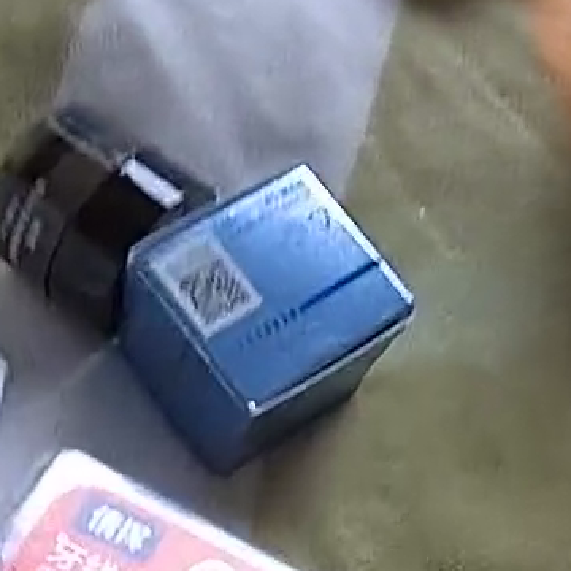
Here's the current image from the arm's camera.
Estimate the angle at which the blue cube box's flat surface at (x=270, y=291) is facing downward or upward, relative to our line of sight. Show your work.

Normal (right, down, forward): [0.19, -0.45, -0.87]
Result: 27 deg upward

